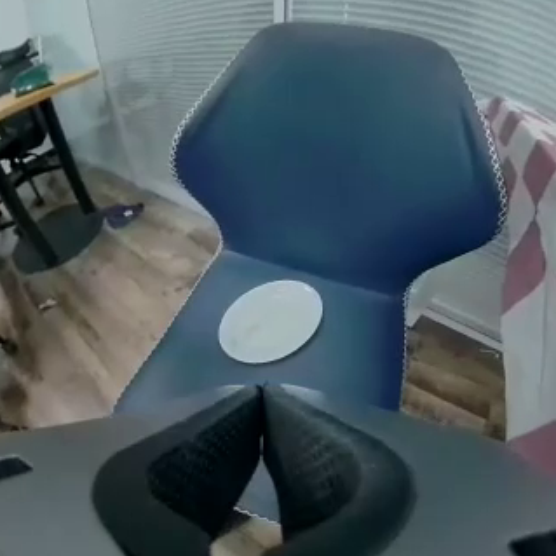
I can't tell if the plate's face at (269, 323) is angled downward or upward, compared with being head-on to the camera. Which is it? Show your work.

Normal (right, down, forward): x=0.01, y=-0.58, z=-0.82
Result: Up

